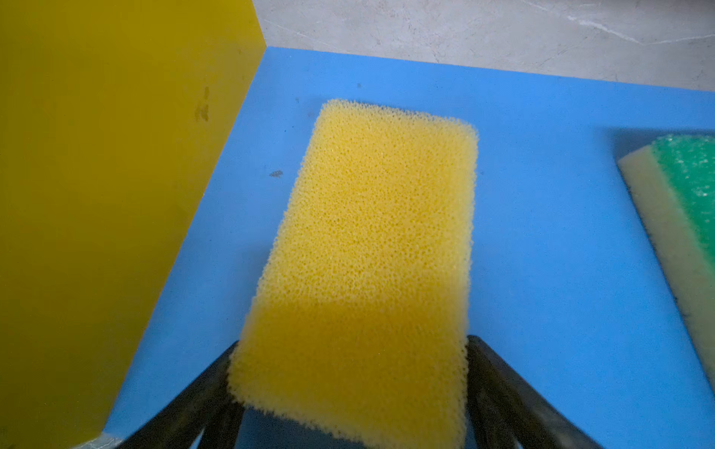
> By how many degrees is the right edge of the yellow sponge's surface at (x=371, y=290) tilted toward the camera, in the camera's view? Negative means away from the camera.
-4
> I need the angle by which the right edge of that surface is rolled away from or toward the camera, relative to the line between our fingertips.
0 degrees
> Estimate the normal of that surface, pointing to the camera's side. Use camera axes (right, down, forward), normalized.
[0.01, -0.35, -0.94]
